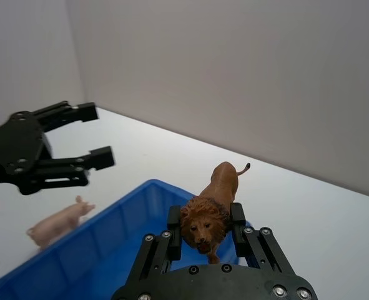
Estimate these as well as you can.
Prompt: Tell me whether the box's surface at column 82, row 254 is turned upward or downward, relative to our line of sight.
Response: downward

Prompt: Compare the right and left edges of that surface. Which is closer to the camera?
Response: the left edge

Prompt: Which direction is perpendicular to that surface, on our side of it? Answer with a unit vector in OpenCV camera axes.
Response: x=0.79, y=0.23, z=-0.58

